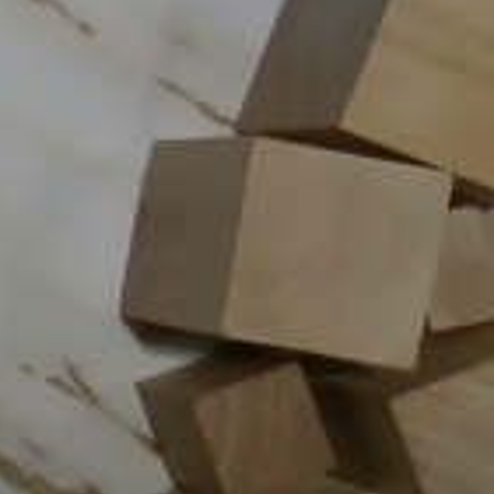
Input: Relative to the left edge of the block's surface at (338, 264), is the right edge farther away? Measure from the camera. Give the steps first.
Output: Normal (right, down, forward): [0.46, 0.03, -0.89]
Result: yep
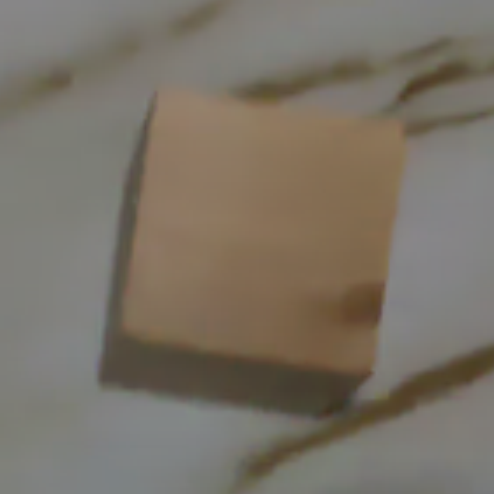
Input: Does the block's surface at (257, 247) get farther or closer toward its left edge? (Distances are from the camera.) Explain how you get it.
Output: Normal (right, down, forward): [0.18, -0.28, -0.94]
Result: closer
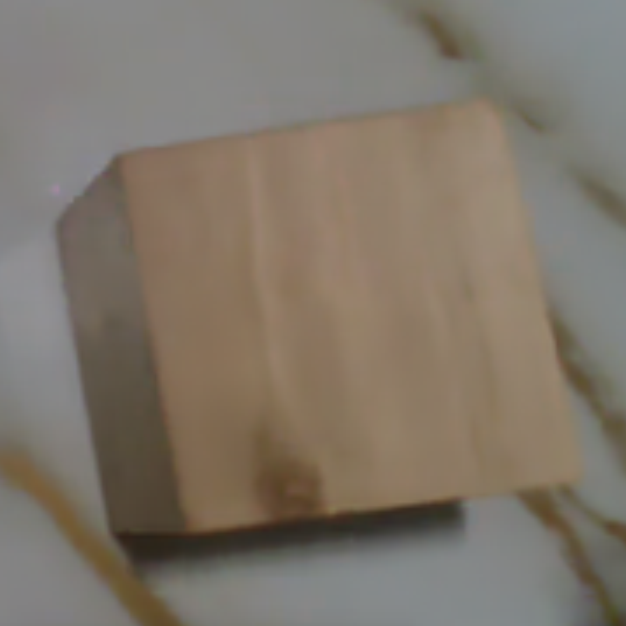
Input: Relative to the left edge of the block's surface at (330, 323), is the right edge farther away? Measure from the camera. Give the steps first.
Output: Normal (right, down, forward): [0.32, -0.11, -0.94]
Result: yep
